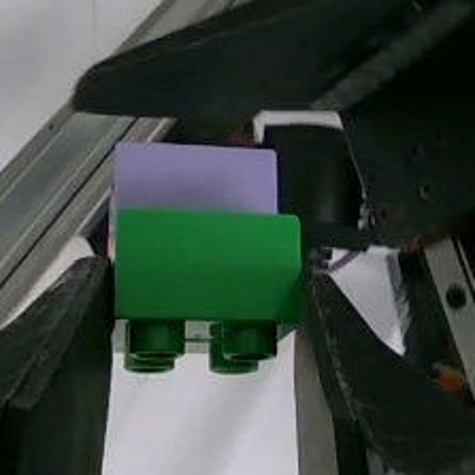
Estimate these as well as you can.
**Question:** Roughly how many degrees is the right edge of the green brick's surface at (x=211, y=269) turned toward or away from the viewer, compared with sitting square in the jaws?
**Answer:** 11 degrees away

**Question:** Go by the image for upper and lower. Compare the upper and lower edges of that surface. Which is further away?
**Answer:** upper

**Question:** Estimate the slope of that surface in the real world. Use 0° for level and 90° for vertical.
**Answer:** 55 degrees

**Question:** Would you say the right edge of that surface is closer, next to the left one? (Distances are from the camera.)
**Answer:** nope

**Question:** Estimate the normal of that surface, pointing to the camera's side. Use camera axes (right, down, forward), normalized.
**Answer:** x=0.18, y=-0.26, z=-0.95

